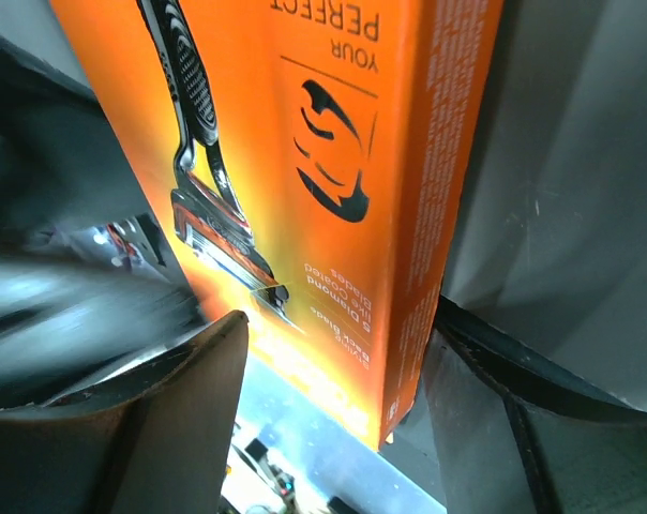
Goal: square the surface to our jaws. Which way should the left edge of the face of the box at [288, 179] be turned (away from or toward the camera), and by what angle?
Turn it 41 deg toward the camera
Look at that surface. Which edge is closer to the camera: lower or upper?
The upper edge
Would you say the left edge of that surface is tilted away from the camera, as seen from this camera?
Yes
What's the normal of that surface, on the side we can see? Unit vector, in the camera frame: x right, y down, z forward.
[-0.68, 0.56, -0.48]
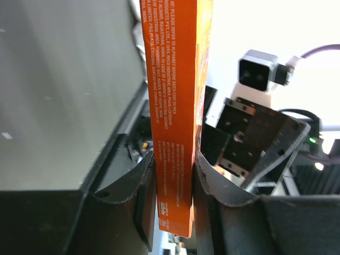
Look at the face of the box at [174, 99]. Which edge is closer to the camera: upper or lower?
The upper edge
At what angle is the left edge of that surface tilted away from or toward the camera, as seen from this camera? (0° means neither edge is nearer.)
12 deg away from the camera
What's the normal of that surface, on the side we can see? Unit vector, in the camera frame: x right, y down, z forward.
[-0.21, 0.52, -0.83]
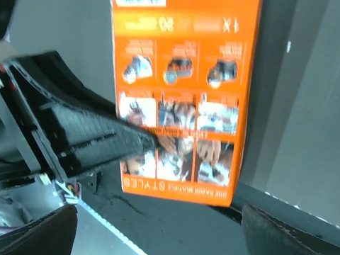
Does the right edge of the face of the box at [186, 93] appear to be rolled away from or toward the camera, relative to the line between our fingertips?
Toward the camera
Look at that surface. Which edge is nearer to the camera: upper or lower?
The upper edge
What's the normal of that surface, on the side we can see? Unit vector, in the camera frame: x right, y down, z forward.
[-0.19, 0.27, -0.95]
